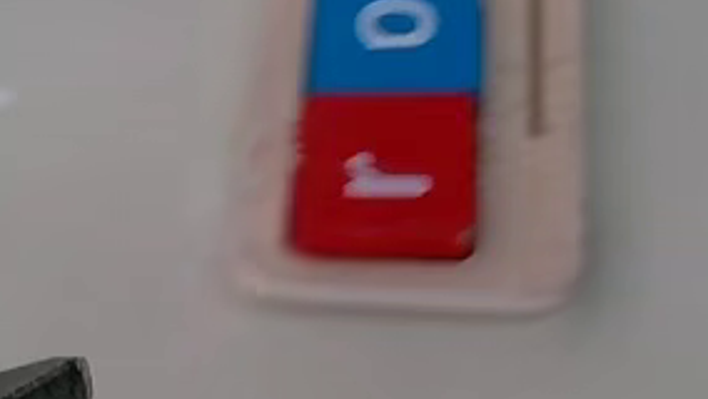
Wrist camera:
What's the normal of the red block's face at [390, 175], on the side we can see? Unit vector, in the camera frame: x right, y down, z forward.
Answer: x=-0.11, y=-0.52, z=-0.85
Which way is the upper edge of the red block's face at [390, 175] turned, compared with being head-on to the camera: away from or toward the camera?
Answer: away from the camera
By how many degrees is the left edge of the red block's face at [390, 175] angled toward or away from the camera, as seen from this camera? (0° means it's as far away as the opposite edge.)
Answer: 5° away from the camera
